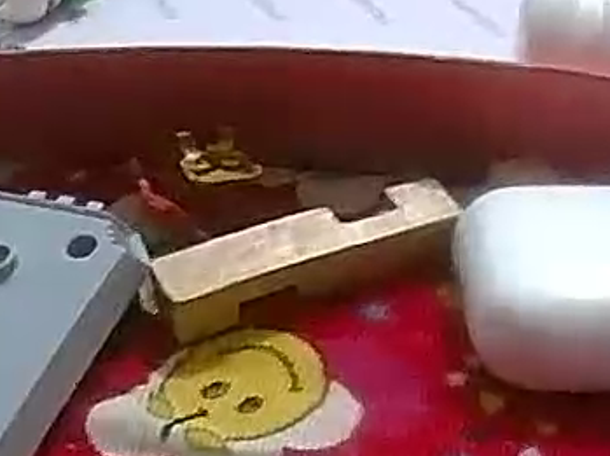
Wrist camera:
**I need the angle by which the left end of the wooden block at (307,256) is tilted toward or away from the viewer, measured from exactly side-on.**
18° toward the viewer

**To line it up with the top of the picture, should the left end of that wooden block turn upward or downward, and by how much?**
turn it 15° upward

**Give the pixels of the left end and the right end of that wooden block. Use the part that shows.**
(156,300) and (460,217)

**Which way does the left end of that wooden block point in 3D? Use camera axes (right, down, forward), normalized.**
[-0.92, 0.25, -0.31]

